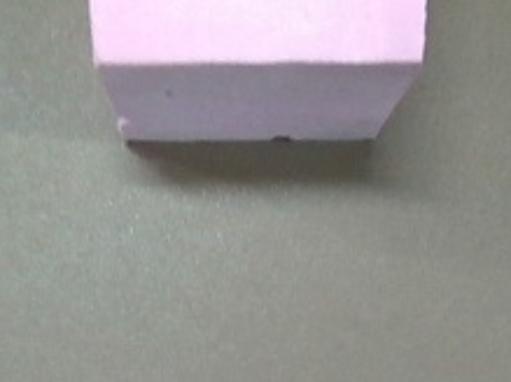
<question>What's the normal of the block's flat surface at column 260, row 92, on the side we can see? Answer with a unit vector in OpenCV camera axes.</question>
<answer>(0.02, 0.98, -0.19)</answer>
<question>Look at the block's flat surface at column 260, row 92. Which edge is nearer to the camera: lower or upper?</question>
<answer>The upper edge.</answer>
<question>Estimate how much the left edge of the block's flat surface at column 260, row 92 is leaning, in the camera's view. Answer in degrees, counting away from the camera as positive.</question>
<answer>-5</answer>
